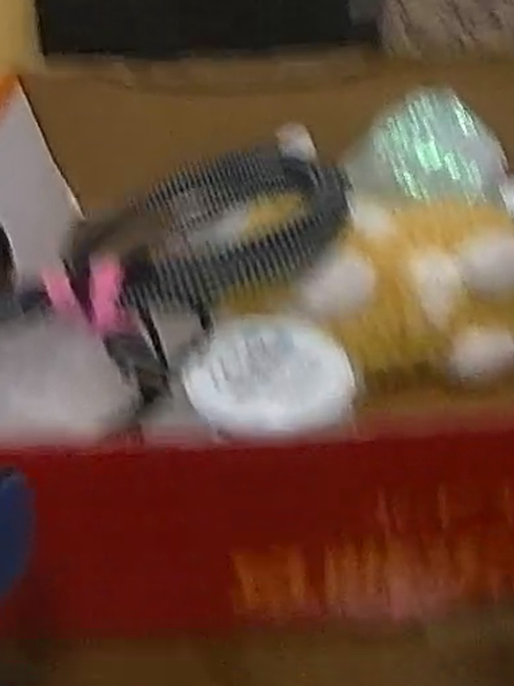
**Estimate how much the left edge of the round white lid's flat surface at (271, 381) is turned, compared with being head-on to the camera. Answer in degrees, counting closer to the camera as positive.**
1

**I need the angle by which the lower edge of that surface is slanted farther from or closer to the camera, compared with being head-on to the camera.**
49 degrees closer

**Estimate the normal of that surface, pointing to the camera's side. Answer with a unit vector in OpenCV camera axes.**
x=0.00, y=-0.78, z=-0.63

